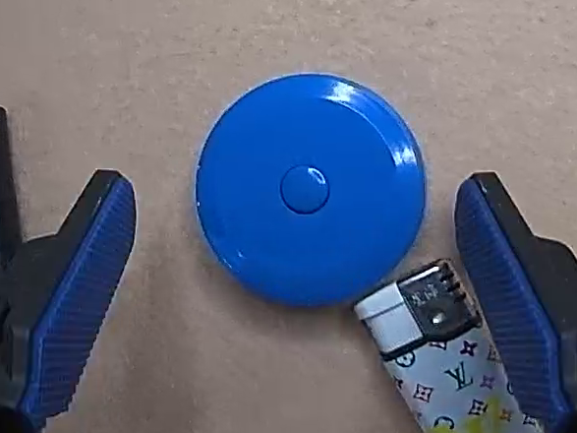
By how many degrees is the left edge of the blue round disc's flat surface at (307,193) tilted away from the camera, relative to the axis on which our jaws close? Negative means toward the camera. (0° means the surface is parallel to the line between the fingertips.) 12
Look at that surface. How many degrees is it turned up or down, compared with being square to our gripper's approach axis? up by 29 degrees
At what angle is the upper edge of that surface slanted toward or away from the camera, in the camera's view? toward by 2 degrees
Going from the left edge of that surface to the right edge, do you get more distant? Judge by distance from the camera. no
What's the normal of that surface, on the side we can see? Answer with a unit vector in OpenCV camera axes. x=-0.21, y=0.06, z=-0.97
